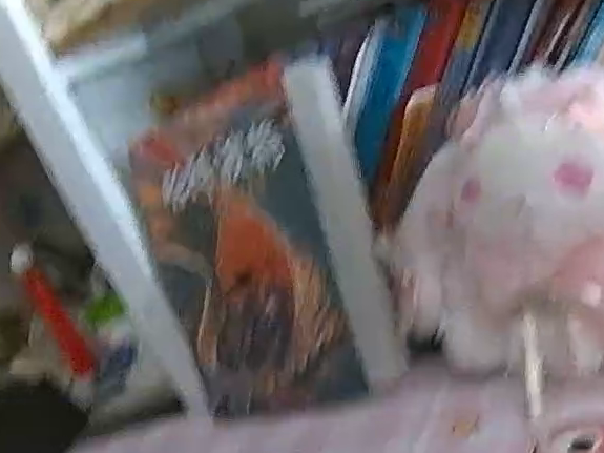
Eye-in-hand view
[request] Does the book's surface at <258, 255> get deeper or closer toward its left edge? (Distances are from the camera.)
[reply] deeper
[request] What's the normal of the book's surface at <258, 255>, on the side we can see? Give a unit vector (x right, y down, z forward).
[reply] (-0.65, 0.21, -0.73)
